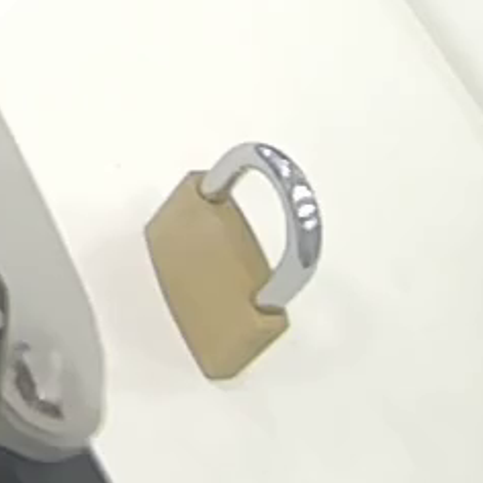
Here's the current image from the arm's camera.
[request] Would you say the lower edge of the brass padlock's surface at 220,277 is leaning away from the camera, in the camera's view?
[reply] Yes
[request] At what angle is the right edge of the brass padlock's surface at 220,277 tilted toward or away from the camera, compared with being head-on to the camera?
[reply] 51 degrees toward
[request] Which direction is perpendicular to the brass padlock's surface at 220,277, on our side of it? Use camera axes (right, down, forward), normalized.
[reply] (-0.76, 0.14, -0.64)
